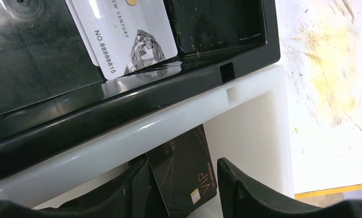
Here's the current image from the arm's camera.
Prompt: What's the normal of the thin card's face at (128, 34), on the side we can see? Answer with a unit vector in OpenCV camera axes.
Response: [0.47, 0.10, -0.88]

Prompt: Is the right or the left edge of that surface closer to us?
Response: left

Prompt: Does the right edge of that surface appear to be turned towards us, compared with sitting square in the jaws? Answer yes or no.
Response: no

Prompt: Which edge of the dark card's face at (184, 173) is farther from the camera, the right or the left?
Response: right

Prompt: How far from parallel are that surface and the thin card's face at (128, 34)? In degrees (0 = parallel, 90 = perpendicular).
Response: 2 deg

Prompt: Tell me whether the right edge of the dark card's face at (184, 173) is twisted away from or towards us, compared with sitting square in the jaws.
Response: away

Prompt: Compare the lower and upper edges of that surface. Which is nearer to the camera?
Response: upper

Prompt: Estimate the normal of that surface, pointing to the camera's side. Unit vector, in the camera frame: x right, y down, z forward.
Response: [0.50, 0.11, -0.86]

